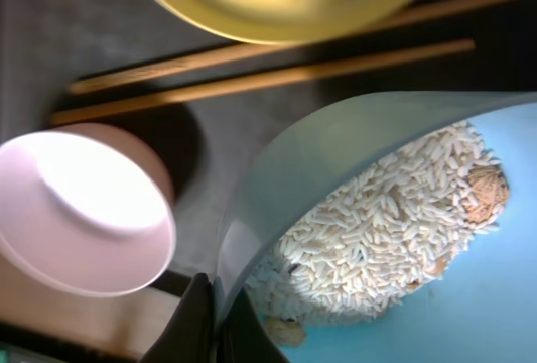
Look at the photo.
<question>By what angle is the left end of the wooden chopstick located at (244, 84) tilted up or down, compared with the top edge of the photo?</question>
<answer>Down by 10 deg.</answer>
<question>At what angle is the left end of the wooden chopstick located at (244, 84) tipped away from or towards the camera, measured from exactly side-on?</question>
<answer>Away by 4 deg.</answer>
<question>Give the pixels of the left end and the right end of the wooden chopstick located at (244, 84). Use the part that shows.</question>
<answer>(50, 119) and (475, 43)</answer>
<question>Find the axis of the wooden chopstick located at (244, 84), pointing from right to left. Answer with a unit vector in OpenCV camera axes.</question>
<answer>x=-0.99, y=0.12, z=0.02</answer>
